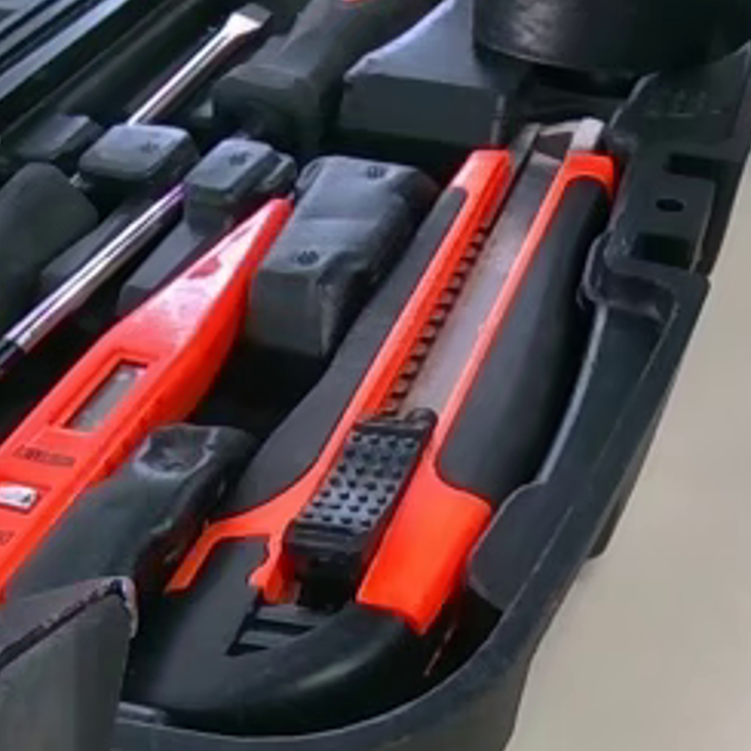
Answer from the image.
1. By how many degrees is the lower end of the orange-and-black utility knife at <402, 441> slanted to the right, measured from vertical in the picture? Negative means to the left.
-31
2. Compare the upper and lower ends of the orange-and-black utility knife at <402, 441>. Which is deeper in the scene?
upper
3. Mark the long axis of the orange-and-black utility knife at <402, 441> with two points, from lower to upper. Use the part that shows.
<220, 750> and <591, 121>
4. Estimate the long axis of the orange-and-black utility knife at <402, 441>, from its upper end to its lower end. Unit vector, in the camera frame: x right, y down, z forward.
[-0.38, 0.57, -0.73]
